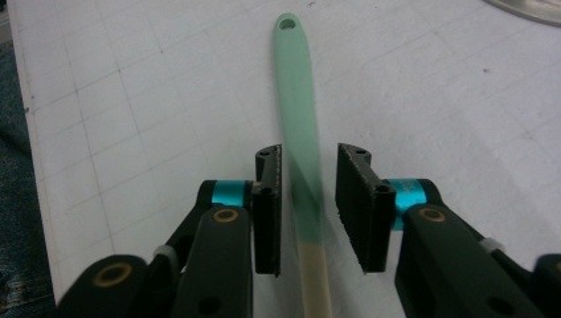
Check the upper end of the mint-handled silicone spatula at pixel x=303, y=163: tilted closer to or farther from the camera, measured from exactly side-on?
Farther
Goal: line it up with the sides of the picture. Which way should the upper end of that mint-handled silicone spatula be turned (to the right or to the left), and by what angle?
Turn it 6 deg right
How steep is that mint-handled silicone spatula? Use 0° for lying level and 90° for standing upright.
0 deg
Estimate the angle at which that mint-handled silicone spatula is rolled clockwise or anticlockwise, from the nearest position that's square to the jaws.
5 deg anticlockwise
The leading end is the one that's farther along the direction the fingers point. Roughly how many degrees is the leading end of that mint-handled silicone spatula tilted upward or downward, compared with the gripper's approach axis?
52 deg up
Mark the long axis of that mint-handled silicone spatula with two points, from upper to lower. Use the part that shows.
x=287, y=13 and x=318, y=317
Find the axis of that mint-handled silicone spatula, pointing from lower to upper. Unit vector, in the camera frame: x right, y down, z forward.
x=-0.07, y=-0.94, z=0.34
